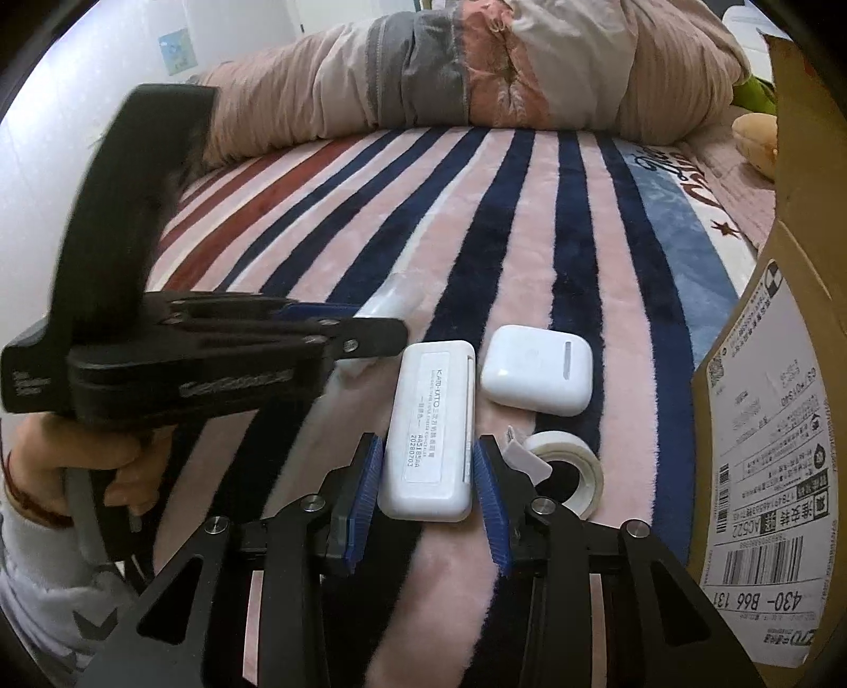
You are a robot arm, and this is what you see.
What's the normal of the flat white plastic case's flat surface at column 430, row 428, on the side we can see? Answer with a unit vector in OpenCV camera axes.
[-0.21, -0.66, -0.72]
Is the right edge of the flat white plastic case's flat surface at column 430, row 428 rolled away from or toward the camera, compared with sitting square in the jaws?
toward
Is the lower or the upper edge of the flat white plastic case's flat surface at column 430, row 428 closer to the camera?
lower
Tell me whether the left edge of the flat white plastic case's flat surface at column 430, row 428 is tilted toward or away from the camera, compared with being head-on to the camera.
away
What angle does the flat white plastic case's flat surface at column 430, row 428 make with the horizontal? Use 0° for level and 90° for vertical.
6°
